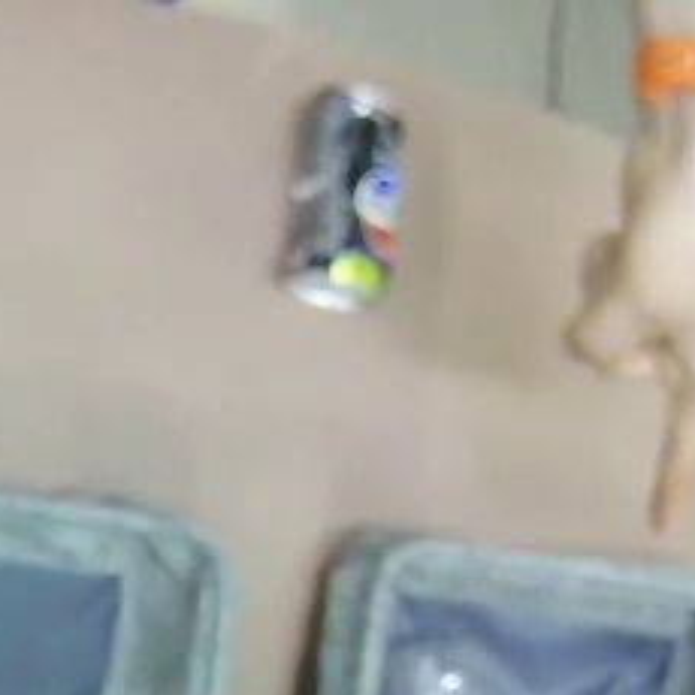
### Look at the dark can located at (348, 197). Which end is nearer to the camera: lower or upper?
Lower.

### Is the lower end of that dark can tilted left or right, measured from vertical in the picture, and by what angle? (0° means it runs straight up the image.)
4 deg left.

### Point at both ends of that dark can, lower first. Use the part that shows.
(338, 310) and (354, 84)

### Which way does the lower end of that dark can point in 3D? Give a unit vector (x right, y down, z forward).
[-0.14, 0.97, -0.21]

